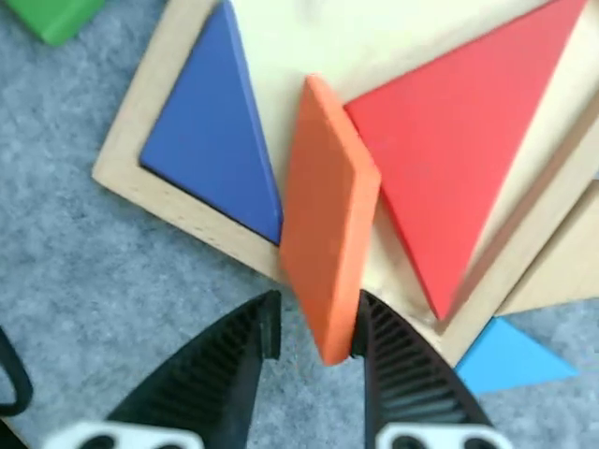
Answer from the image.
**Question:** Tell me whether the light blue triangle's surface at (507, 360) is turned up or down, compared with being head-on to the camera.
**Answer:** Down

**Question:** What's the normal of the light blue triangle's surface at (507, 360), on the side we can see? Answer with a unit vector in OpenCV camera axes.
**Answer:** [-0.02, 0.22, -0.97]

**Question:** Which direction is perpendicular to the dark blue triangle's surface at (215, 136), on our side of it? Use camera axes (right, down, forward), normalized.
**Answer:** [-0.01, 0.22, -0.98]

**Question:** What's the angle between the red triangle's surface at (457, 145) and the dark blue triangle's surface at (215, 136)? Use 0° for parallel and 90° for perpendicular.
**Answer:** 1 degree

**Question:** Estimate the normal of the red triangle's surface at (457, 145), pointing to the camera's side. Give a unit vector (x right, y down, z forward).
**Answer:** [-0.03, 0.22, -0.98]

